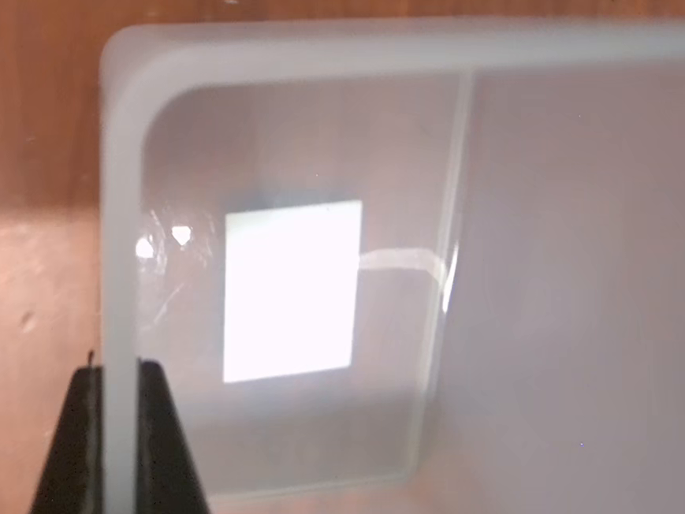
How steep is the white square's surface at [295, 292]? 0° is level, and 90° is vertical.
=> 0°.
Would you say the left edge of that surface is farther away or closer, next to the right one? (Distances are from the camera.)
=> Closer.
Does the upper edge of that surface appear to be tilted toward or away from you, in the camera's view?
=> Toward.
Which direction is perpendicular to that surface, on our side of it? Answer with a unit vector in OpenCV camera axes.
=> (0.45, 0.45, -0.78)
